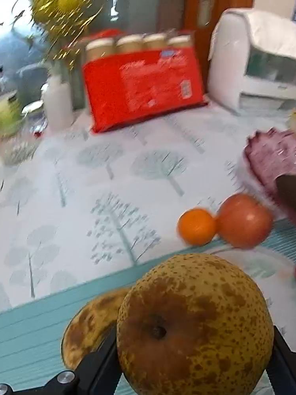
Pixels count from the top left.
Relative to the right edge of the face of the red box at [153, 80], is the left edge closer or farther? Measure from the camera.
closer
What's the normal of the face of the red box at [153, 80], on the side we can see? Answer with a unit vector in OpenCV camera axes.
x=0.54, y=0.28, z=-0.80
